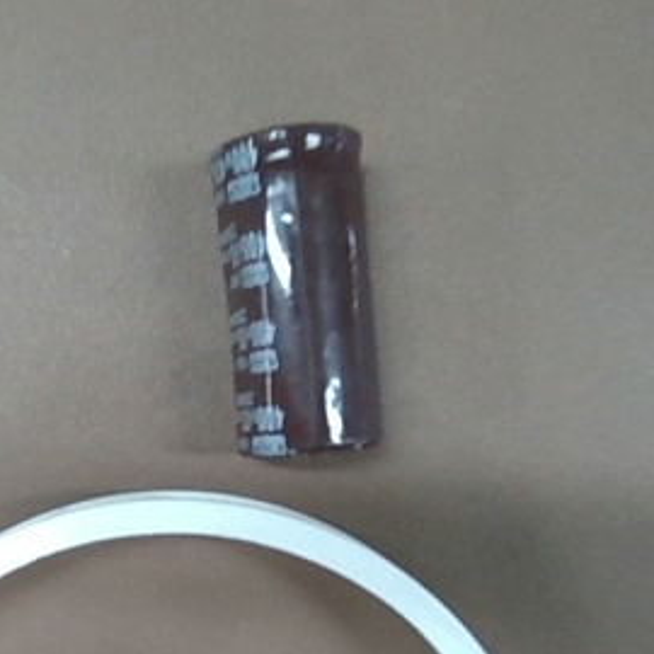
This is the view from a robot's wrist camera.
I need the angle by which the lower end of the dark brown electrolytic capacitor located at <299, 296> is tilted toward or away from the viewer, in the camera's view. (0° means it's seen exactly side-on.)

Toward by 3 deg.

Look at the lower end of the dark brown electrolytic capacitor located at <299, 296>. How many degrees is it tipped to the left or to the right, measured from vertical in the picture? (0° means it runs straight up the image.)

Right by 2 deg.

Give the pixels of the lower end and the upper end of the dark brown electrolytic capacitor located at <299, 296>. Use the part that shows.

<304, 454> and <292, 125>

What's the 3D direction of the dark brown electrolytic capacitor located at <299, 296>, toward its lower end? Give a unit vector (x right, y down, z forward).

[0.05, 1.00, -0.02]

